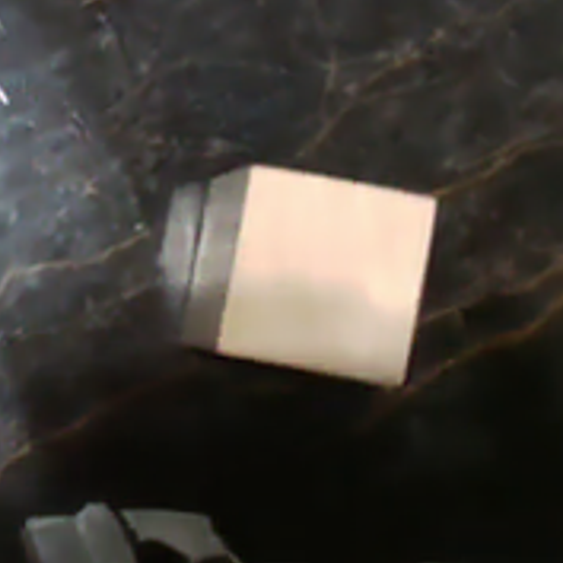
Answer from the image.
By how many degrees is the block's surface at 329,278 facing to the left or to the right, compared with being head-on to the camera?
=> 17 degrees to the right
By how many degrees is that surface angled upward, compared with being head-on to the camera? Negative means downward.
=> -1
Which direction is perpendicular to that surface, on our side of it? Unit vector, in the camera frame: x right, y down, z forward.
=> [0.27, 0.01, -0.96]
